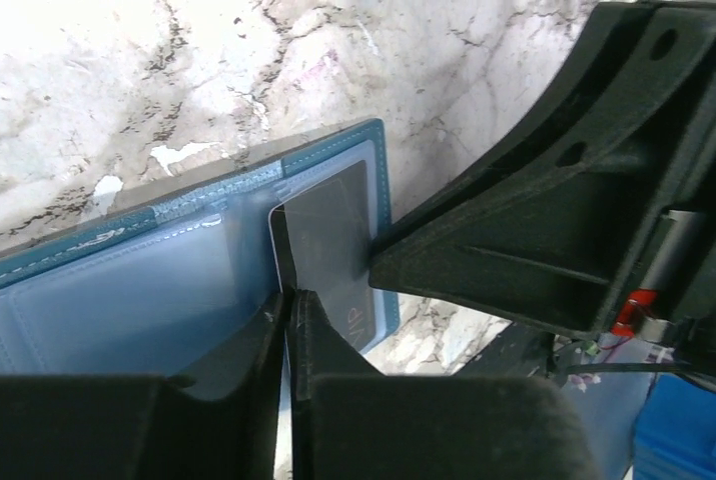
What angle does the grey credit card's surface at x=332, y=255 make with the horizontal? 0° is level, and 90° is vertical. 3 degrees
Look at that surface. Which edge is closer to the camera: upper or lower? upper
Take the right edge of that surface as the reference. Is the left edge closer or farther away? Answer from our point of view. closer
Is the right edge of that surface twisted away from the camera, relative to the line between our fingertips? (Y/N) Y
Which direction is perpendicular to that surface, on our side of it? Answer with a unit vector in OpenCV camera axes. [0.72, 0.17, -0.67]
